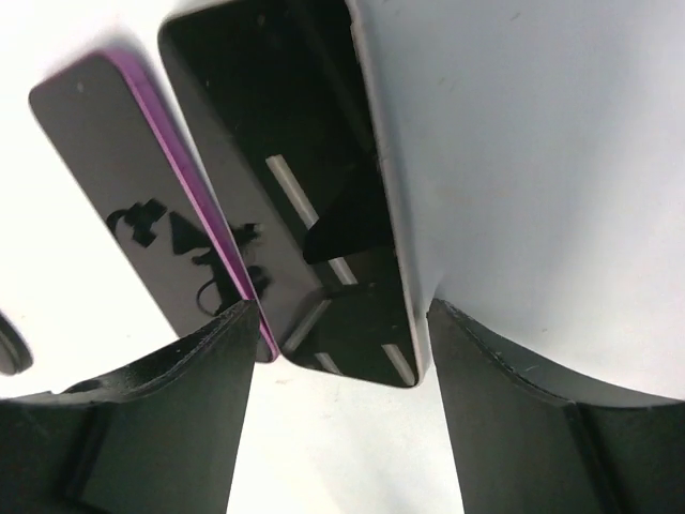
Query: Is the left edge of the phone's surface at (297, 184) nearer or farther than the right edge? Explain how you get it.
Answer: Normal (right, down, forward): [-0.38, 0.52, -0.77]
Result: farther
